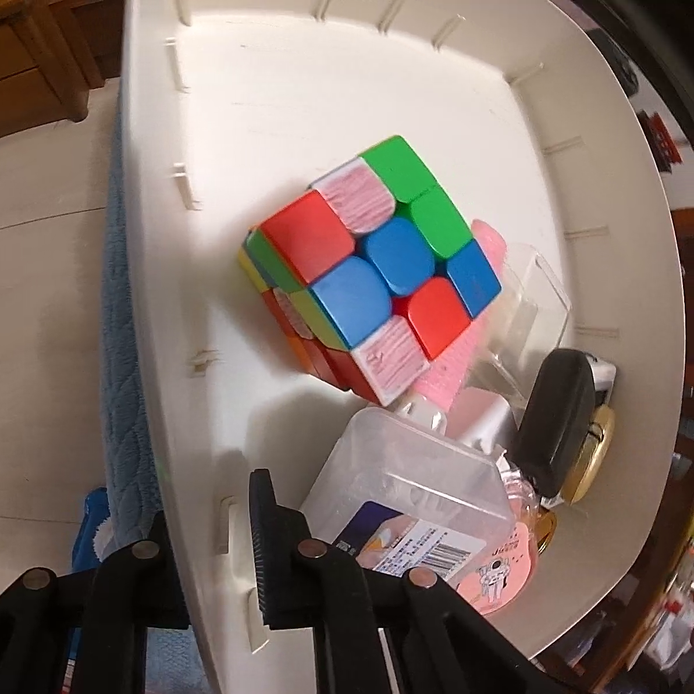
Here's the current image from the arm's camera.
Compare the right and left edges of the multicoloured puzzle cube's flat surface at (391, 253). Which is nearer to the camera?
The left edge.
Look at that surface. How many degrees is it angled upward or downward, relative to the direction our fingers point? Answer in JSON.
{"direction": "up", "degrees": 5}
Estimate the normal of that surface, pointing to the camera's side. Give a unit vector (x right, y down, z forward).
x=0.38, y=0.05, z=-0.93
